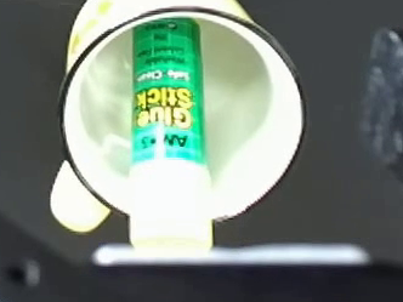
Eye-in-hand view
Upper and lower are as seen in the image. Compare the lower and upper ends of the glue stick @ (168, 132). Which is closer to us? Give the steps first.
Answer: Ends: upper (163, 18); lower (174, 251)
Axis, lower to upper (right, down, forward): x=-0.04, y=-0.93, z=0.36
Result: lower
